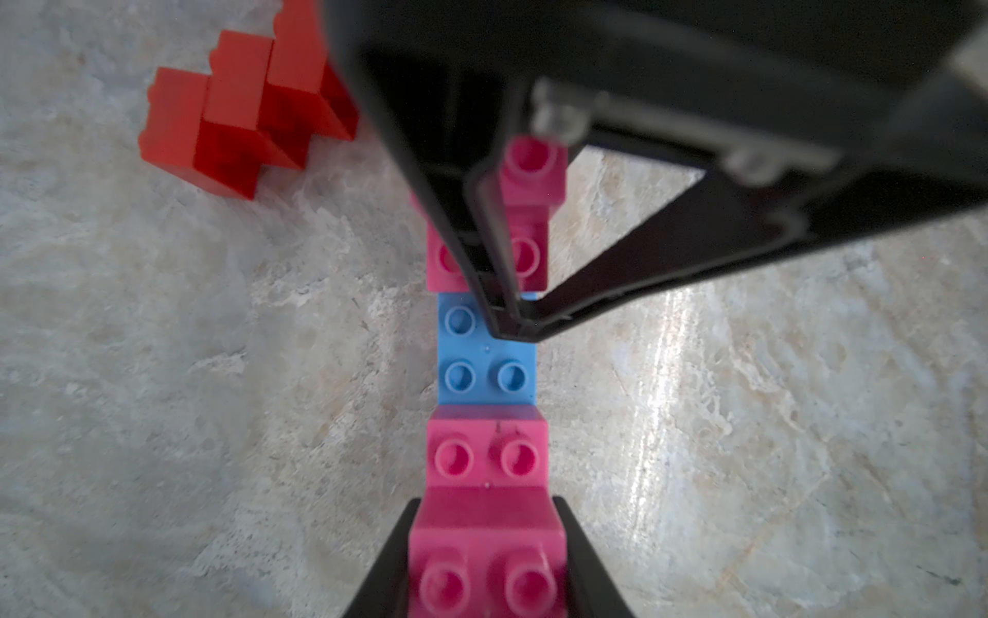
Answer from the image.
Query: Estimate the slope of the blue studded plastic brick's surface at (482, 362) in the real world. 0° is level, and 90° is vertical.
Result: 3°
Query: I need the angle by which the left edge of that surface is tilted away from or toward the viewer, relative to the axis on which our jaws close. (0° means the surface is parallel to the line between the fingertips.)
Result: away from the viewer by 2°
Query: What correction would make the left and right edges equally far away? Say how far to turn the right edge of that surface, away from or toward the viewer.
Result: turn it away from the viewer by 3°
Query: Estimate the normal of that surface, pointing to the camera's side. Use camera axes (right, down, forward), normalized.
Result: [-0.03, -0.09, -1.00]
